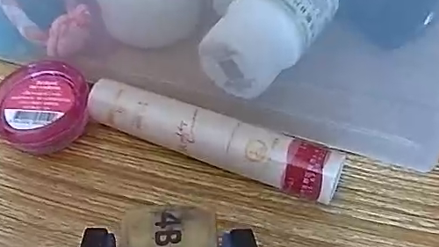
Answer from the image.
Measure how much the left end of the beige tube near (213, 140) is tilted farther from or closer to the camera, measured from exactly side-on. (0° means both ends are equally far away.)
20° farther
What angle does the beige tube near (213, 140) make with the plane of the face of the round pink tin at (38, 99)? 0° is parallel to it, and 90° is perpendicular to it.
1°
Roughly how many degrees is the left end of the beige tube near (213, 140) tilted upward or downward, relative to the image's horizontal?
20° up
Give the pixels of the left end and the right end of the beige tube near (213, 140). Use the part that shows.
(88, 95) and (338, 186)
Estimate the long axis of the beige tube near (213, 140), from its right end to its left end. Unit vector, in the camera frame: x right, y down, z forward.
(-0.90, -0.31, 0.31)
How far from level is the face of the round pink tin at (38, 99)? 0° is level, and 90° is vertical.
5°
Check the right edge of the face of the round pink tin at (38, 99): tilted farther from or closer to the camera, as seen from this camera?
closer
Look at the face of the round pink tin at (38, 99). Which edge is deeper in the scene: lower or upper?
upper
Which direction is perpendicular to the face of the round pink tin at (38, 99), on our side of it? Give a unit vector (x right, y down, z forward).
(-0.10, -0.57, -0.81)
